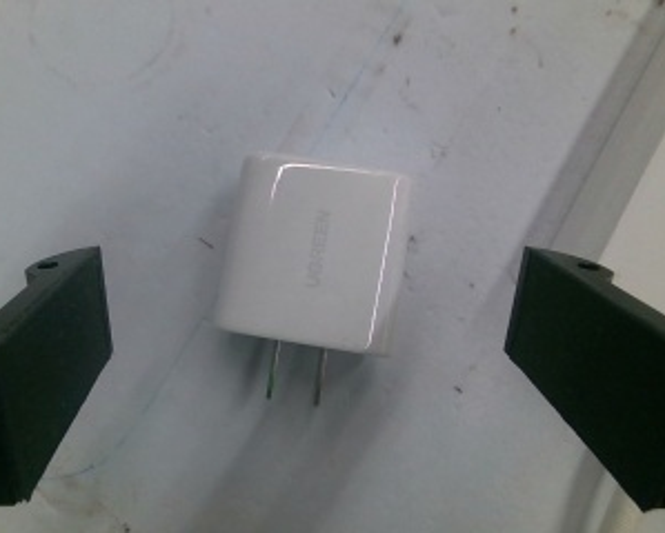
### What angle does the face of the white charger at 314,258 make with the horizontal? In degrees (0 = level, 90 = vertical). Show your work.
Normal (right, down, forward): (0.08, -0.12, -0.99)
Up: (0.12, -0.16, -0.98)
Result: 3 degrees.

